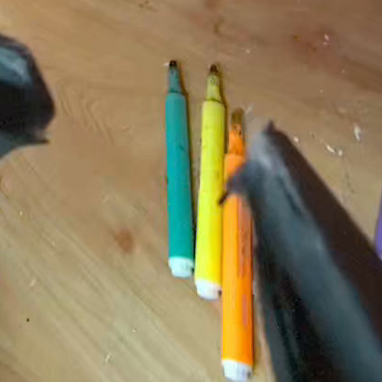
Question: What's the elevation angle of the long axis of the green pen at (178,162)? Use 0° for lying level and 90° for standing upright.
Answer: 2°.

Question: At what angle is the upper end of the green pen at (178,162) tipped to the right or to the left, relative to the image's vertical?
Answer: To the left by 2°.

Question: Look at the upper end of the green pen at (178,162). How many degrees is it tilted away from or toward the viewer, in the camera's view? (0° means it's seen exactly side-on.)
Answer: Away from the viewer by 25°.

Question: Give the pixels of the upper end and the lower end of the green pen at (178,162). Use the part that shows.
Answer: (174,60) and (183,278)

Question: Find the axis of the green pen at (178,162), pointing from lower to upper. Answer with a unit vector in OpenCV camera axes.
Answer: [-0.02, -0.92, 0.38]

